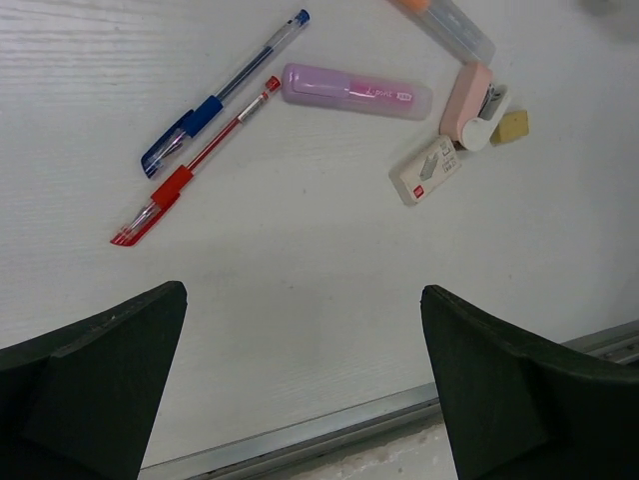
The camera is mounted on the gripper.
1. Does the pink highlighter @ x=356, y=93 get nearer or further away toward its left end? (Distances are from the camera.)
Nearer
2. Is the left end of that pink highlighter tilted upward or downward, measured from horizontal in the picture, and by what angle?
Up by 8°
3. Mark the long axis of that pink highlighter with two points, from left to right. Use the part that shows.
x=282, y=82 and x=432, y=104
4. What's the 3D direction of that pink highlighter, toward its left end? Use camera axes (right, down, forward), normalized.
x=-0.93, y=0.00, z=-0.36
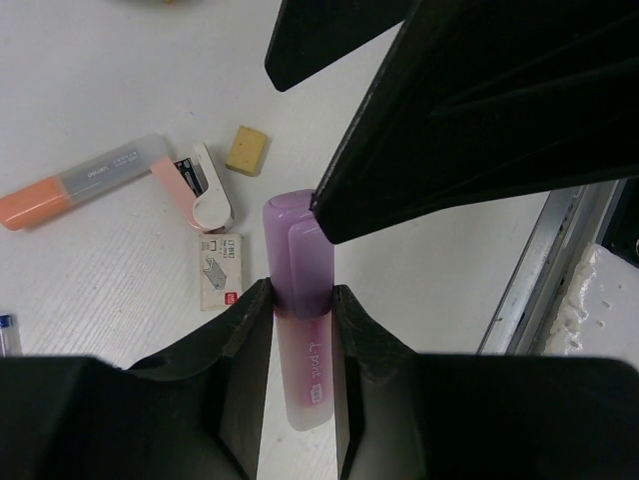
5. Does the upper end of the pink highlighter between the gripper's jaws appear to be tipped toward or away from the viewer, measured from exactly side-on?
Toward
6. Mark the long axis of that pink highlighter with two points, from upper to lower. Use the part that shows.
x=291, y=191 and x=314, y=429
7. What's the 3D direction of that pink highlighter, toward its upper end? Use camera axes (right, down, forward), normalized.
x=-0.05, y=-0.83, z=-0.55
